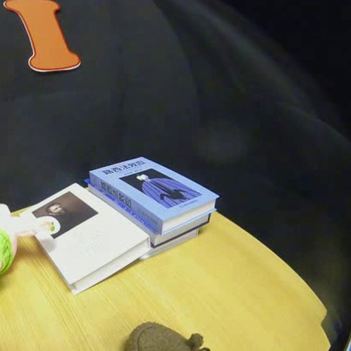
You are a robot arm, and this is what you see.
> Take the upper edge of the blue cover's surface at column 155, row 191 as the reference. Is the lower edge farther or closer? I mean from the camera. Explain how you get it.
Normal (right, down, forward): (0.07, -0.90, -0.42)
Result: closer
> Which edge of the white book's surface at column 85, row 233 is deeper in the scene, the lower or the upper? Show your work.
Normal (right, down, forward): (-0.07, -0.84, -0.55)
Result: the upper edge
